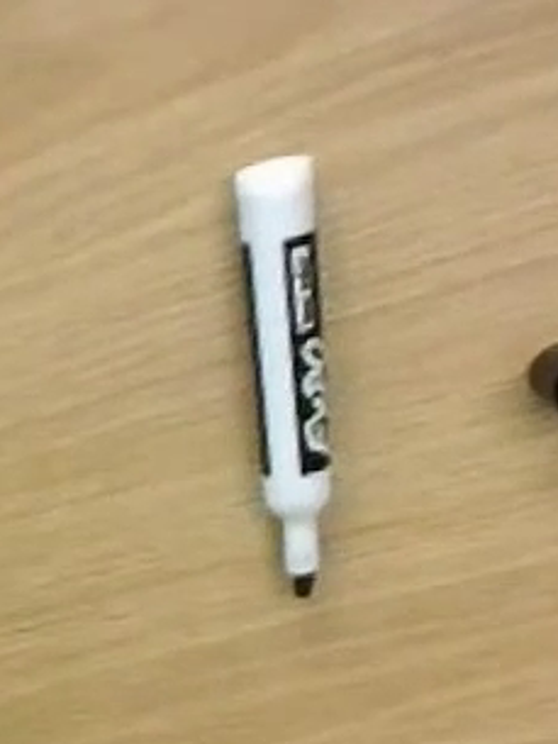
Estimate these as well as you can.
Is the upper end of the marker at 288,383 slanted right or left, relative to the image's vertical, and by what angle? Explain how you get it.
Ends: upper 272,159; lower 305,596
Result: Left by 4°

